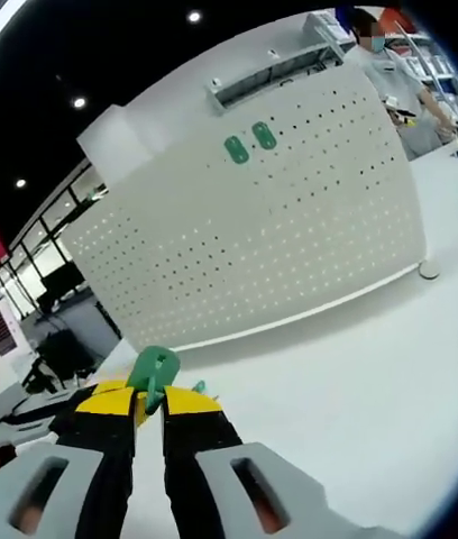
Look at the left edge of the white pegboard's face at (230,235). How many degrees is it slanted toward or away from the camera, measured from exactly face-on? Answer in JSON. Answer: {"direction": "away", "degrees": 6}
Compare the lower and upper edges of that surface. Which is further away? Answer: The lower edge.
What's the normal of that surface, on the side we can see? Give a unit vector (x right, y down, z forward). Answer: x=-0.11, y=0.41, z=-0.91
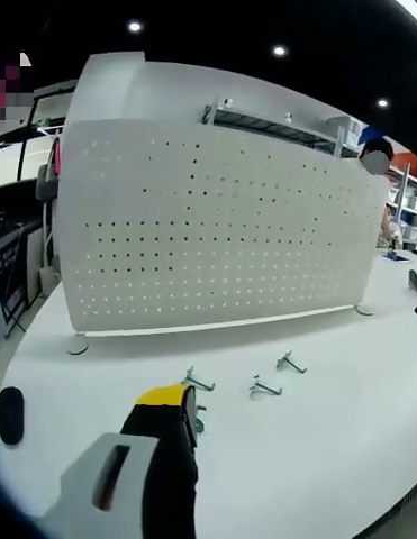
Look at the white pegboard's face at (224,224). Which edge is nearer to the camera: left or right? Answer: The left edge.
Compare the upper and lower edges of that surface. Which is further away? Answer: The lower edge.
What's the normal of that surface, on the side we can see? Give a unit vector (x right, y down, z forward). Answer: x=0.19, y=0.33, z=-0.92
